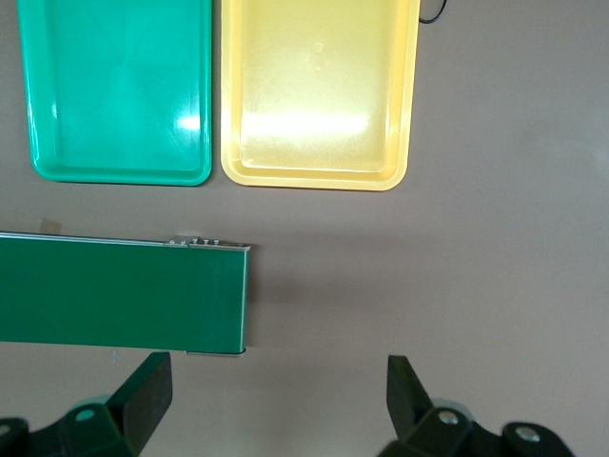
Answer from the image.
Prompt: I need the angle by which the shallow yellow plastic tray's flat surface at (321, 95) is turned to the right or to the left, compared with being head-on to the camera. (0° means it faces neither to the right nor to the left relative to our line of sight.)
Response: 4 degrees right

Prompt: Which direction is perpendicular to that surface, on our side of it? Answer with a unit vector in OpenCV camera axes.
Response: x=0.02, y=0.16, z=-0.99

